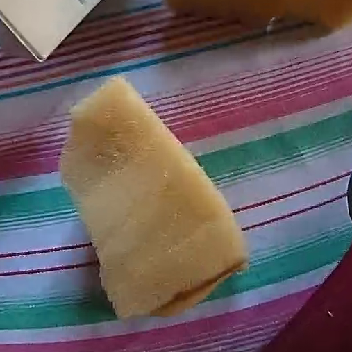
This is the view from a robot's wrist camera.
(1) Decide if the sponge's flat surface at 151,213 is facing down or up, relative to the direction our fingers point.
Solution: Up.
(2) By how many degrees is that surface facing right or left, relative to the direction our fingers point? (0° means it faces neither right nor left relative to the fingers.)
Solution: Left by 26 degrees.
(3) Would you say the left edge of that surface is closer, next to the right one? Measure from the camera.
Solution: No.
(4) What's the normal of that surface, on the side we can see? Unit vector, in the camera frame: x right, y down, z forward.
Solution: [-0.36, 0.00, -0.93]
